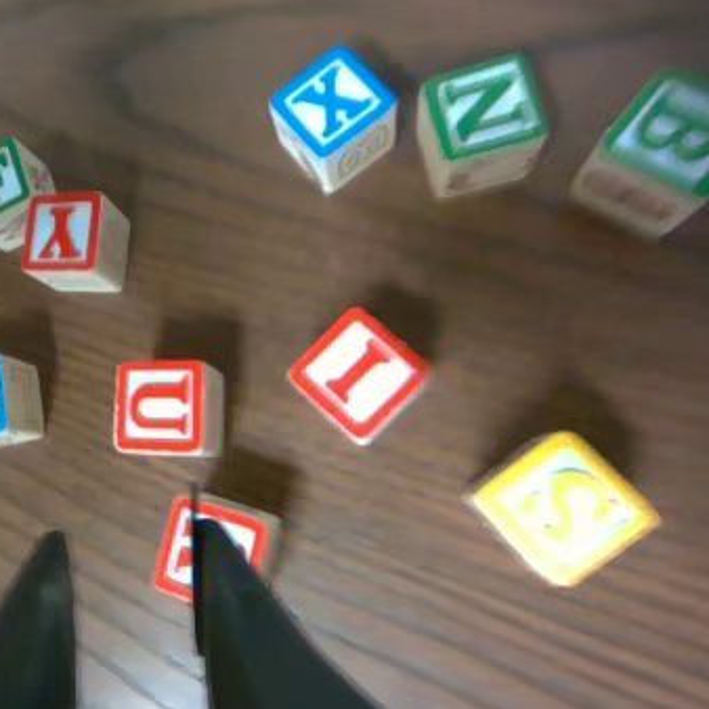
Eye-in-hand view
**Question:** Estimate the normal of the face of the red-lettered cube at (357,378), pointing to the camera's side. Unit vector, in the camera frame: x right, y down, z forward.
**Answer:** (-0.05, -0.16, -0.99)

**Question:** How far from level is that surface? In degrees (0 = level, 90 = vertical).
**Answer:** 1°

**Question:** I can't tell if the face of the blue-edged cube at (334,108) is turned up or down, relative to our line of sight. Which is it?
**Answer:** up

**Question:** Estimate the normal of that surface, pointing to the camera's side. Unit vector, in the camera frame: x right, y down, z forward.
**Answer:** (-0.05, -0.16, -0.99)

